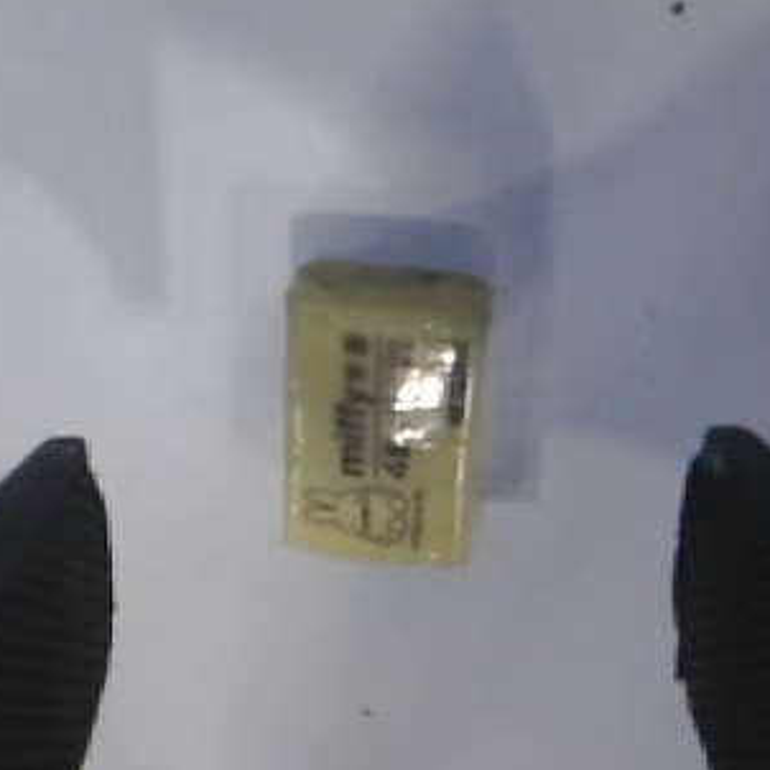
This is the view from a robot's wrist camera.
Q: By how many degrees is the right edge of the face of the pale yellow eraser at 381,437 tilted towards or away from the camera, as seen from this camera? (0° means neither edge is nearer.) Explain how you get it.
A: Normal (right, down, forward): [-0.16, 0.46, -0.87]
Result: 11° towards the camera
